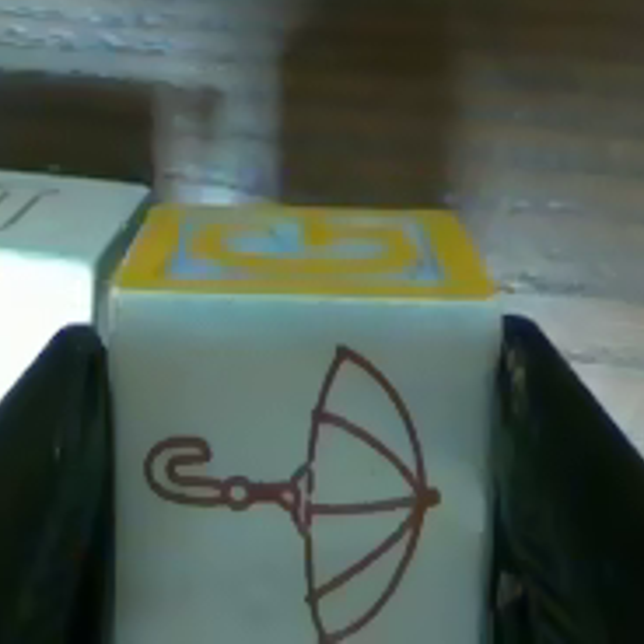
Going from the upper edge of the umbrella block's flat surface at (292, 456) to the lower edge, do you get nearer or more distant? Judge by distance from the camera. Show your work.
Normal (right, down, forward): (0.05, 0.25, -0.97)
Result: More distant.

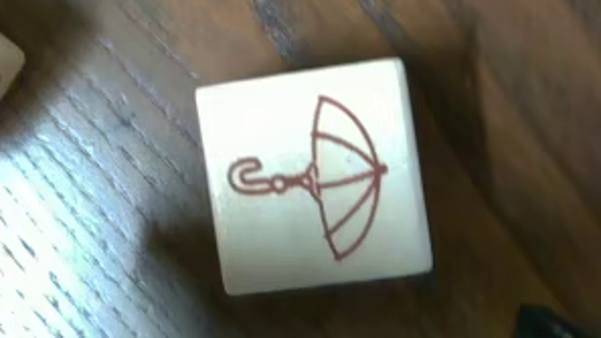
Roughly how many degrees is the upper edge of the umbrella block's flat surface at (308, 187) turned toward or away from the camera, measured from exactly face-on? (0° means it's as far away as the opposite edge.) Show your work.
Normal (right, down, forward): (-0.01, 0.09, -1.00)
Result: 7° toward.

